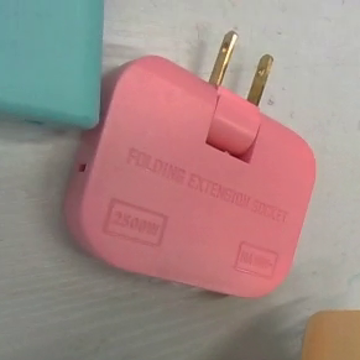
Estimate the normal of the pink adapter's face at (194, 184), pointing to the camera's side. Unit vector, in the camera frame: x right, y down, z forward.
x=0.40, y=-0.01, z=-0.92
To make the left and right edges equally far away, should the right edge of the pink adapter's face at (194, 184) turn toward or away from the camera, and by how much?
turn it 25° toward the camera
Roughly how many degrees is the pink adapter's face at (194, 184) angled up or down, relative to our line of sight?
0°
